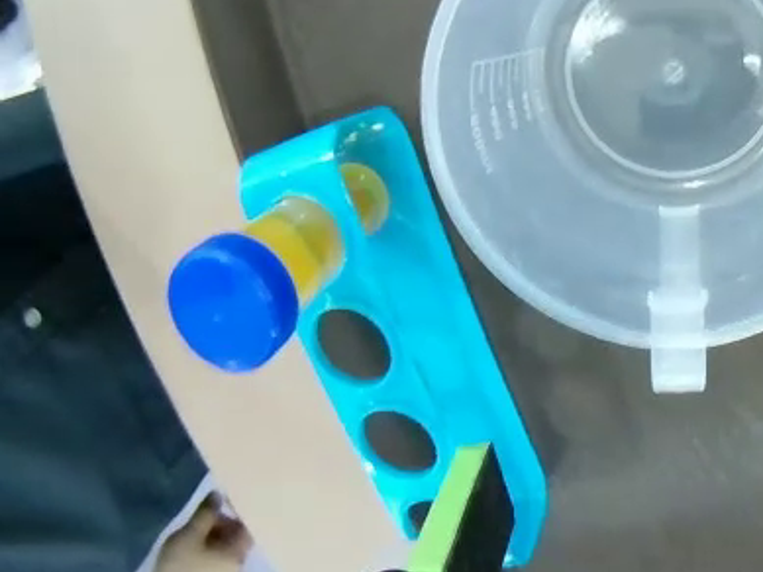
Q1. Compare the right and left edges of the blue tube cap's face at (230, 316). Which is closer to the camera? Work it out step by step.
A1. Normal (right, down, forward): (-0.25, 0.36, -0.90)
Result: the right edge

